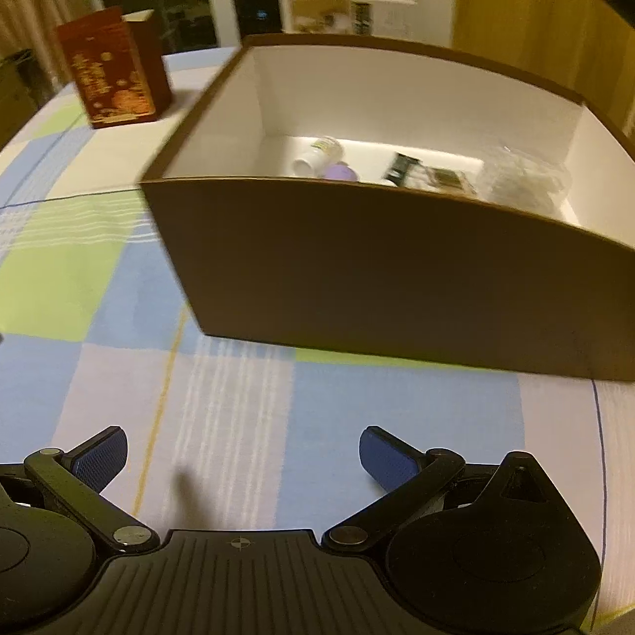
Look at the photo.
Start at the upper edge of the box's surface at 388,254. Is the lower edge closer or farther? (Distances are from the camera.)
farther

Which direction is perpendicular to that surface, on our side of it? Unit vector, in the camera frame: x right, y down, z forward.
(-0.10, 0.83, -0.55)

